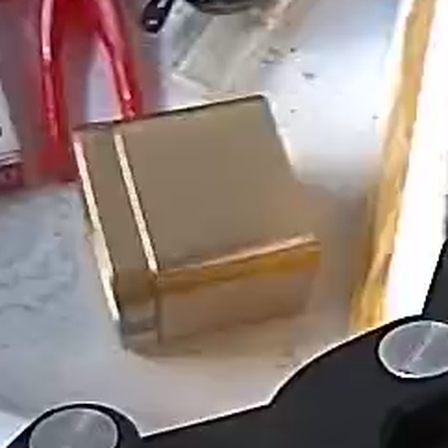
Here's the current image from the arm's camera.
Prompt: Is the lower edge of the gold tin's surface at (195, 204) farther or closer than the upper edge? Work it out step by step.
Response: Normal (right, down, forward): [0.09, -0.39, -0.92]
Result: closer

